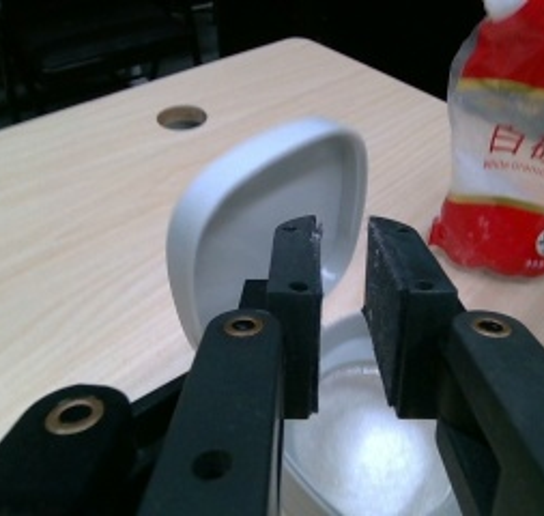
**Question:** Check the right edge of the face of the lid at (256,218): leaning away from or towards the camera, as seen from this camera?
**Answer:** Away

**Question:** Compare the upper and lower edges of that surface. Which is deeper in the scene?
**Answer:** The lower edge

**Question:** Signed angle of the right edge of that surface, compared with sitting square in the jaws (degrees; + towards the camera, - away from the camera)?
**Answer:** -49

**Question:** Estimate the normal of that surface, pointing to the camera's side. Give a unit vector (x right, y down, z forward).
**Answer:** [0.72, 0.45, -0.53]

